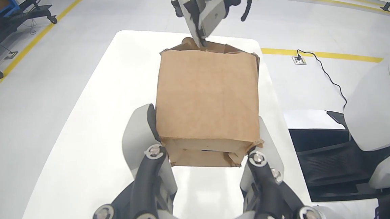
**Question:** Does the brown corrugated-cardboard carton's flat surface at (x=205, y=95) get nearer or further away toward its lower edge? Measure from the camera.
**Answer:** Nearer

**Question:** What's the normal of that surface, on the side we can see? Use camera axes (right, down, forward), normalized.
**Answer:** x=-0.05, y=-0.48, z=-0.87

